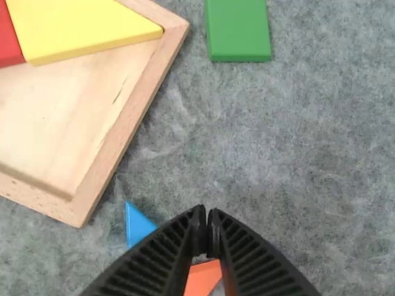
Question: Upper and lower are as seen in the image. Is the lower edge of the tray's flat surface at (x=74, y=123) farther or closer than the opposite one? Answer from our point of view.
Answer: Closer

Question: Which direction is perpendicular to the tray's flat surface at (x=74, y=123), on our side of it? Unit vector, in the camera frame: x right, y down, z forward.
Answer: (0.09, -0.18, -0.98)

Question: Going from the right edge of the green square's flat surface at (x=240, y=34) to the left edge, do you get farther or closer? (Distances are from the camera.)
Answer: Closer

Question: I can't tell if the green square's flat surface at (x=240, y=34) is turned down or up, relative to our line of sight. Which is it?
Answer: Up

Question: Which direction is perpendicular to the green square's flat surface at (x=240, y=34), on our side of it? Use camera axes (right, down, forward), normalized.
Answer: (0.13, -0.15, -0.98)

